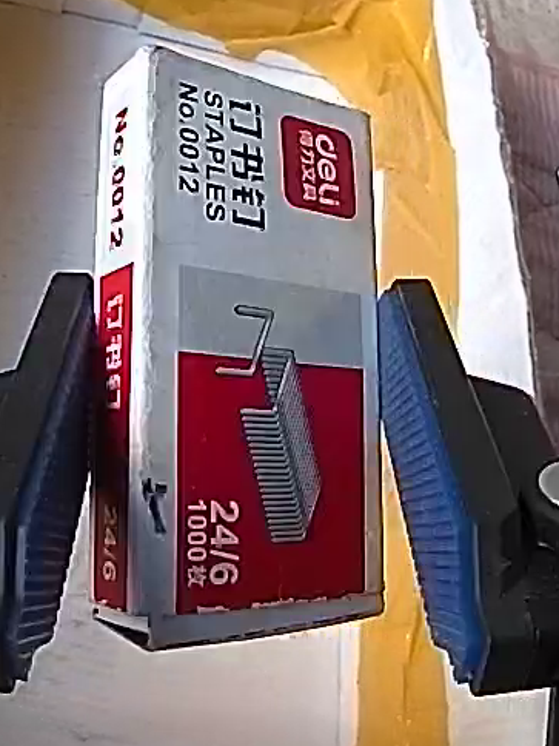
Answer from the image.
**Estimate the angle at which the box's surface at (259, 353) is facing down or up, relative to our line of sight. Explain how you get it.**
Normal (right, down, forward): (0.62, -0.08, -0.78)
Result: 7 degrees up

